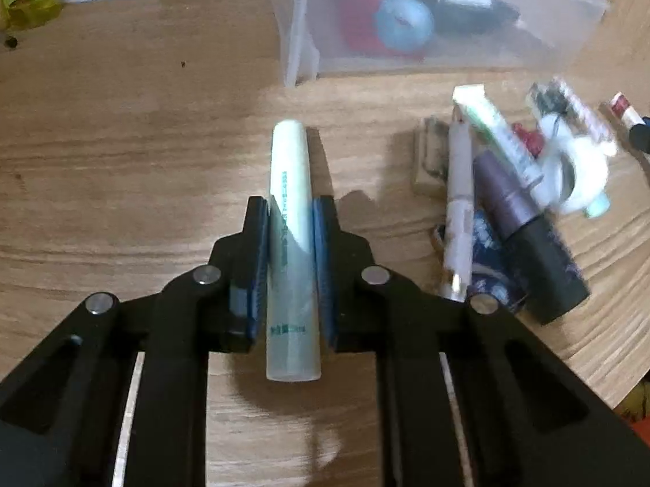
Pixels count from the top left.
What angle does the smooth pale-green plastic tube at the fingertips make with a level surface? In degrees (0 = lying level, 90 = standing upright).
8 degrees
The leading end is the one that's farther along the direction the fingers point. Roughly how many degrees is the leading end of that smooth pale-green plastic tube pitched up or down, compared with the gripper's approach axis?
up by 25 degrees
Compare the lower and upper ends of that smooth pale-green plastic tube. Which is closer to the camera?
lower
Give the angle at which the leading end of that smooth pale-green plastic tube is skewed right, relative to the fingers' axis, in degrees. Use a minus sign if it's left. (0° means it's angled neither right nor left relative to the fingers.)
-2
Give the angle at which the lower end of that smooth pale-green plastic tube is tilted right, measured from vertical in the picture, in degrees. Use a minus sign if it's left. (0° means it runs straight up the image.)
3
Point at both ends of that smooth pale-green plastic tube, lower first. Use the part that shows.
(297,382) and (285,119)
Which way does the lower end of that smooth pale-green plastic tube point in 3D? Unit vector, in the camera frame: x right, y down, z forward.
x=0.10, y=0.87, z=-0.48
